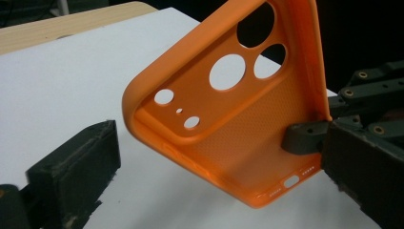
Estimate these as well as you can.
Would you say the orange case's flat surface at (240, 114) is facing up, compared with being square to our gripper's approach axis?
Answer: No
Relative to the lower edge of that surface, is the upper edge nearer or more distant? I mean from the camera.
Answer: Nearer
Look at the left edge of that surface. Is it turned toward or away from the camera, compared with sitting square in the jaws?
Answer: Toward
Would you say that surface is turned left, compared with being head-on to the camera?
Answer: No
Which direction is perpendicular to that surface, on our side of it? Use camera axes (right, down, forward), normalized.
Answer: (0.37, 0.58, -0.72)
